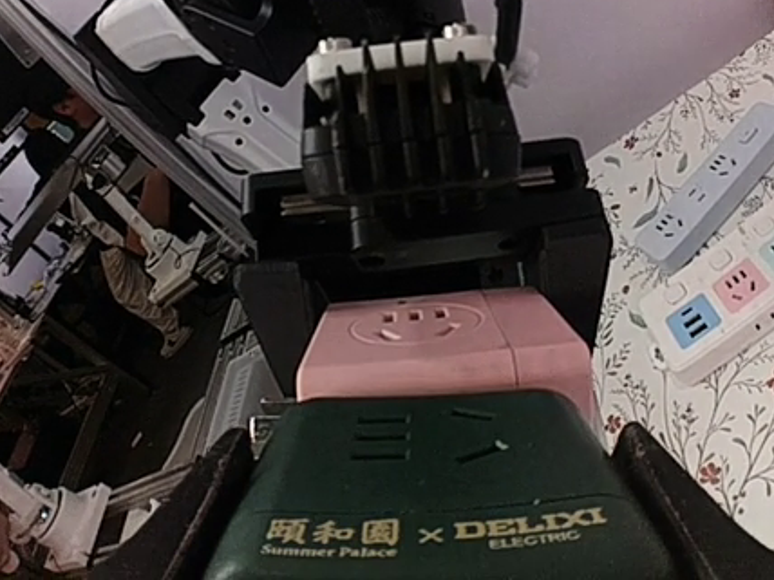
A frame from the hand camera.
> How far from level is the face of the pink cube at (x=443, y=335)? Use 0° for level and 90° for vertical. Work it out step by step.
Normal (right, down, forward): x=-0.08, y=-0.95, z=-0.29
Up: x=-0.67, y=-0.55, z=-0.50
Result: 44 degrees
